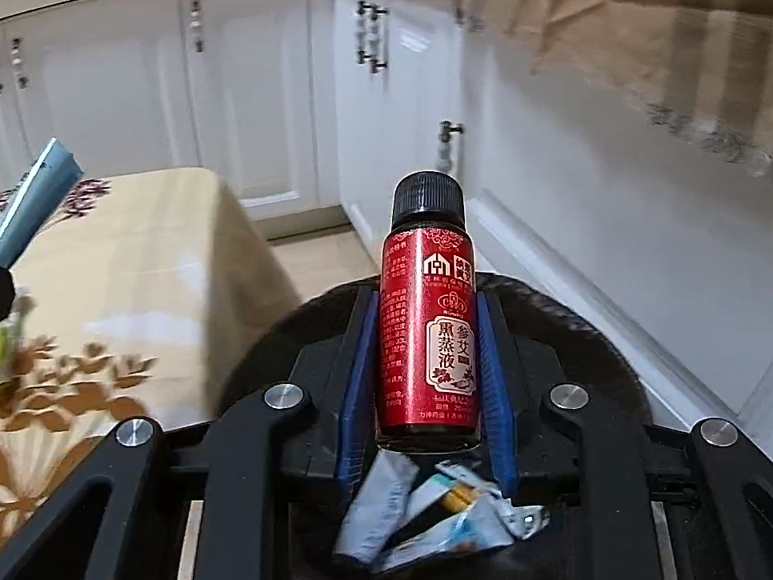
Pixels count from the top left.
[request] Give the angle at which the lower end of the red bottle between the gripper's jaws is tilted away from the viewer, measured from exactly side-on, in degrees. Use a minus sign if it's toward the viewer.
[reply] -29
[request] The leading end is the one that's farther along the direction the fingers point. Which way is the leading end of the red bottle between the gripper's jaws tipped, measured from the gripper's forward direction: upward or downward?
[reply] Upward
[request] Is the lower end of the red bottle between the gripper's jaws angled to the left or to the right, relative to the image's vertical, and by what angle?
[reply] 3° to the left
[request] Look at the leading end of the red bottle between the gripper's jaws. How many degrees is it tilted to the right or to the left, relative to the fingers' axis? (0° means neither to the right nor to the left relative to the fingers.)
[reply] 3° to the right
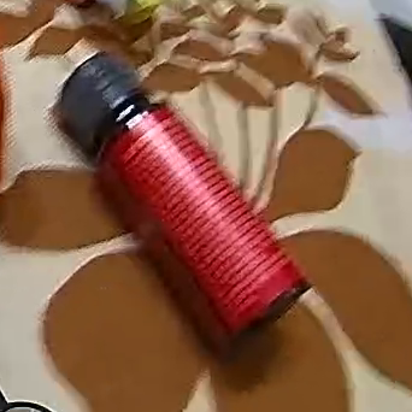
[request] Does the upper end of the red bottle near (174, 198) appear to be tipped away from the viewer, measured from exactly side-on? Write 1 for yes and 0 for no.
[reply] 1
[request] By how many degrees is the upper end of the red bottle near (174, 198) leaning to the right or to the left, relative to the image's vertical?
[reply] 37° to the left
